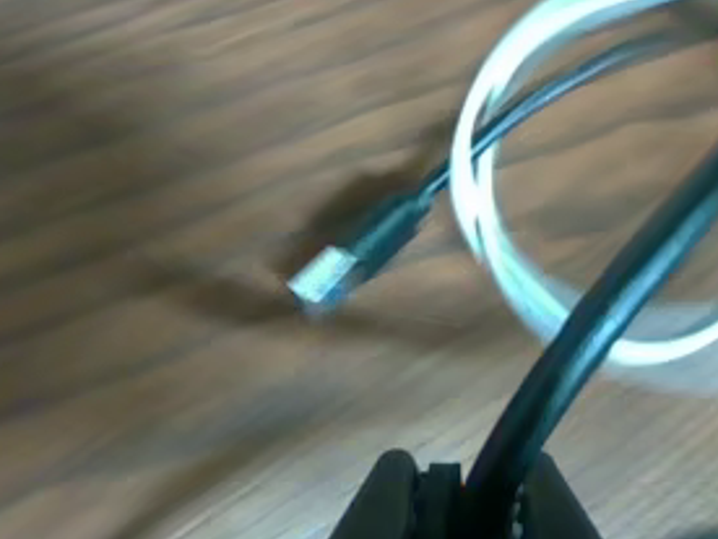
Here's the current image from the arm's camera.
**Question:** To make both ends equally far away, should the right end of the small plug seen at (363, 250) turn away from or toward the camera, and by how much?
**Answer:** turn it toward the camera by 13°

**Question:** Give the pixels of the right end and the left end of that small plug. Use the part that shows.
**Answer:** (424, 197) and (300, 305)

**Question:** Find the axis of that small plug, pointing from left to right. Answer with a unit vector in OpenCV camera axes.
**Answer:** x=0.73, y=-0.65, z=0.20

